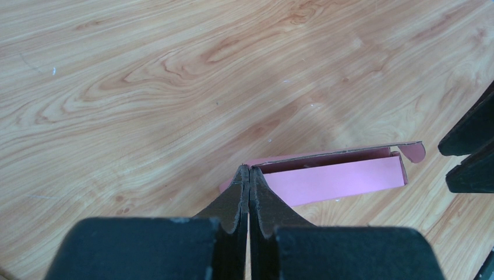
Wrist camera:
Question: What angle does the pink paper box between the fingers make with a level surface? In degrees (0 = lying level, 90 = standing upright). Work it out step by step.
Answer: Ends: right <428, 164>; left <248, 185>
Axis, left to right (right, down, forward): x=0.96, y=-0.06, z=0.27
Up: x=0.25, y=-0.30, z=-0.92
Result: 0°

